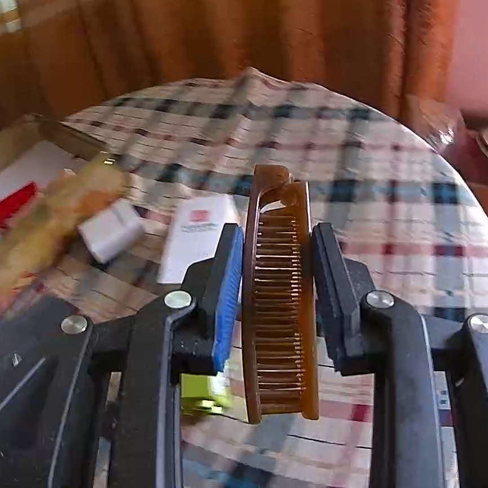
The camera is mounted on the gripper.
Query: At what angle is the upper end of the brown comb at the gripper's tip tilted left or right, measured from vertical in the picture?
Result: 0 degrees
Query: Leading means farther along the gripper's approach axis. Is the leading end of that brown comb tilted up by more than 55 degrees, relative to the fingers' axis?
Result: No
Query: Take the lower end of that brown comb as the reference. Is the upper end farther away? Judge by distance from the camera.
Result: Yes
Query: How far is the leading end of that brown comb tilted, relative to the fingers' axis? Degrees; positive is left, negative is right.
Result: 0
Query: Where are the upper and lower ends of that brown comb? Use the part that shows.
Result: (277,164) and (279,423)
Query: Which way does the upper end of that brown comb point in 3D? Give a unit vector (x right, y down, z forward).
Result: [0.05, -0.91, 0.40]
